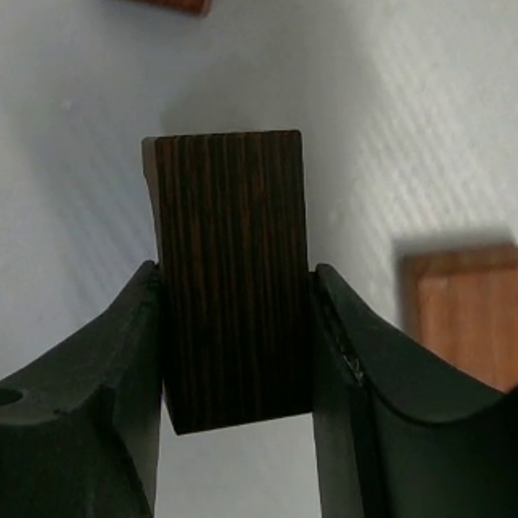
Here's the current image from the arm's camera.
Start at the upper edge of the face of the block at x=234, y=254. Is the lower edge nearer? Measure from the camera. No
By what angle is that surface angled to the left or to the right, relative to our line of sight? 9° right
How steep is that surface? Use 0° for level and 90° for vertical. 17°
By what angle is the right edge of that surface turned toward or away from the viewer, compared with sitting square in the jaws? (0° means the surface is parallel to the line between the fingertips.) 9° away
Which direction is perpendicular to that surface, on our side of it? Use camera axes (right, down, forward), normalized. x=0.19, y=0.15, z=-0.97
